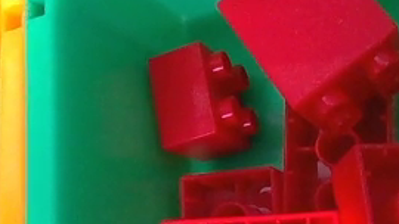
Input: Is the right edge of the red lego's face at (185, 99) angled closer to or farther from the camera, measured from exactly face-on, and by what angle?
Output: closer to the camera by 28°
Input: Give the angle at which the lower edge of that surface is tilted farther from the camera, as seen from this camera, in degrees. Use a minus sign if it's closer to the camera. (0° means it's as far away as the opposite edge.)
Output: -13
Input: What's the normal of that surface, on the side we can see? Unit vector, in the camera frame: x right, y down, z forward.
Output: (-0.44, -0.18, -0.88)
